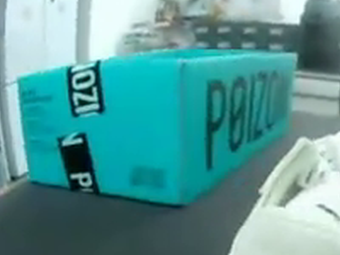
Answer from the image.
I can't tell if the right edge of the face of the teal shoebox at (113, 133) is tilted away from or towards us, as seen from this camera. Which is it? Towards
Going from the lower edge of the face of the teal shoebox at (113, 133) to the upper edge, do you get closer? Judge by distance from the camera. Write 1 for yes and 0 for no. 1
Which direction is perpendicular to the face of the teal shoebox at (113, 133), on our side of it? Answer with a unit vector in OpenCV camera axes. [-0.54, 0.23, -0.81]
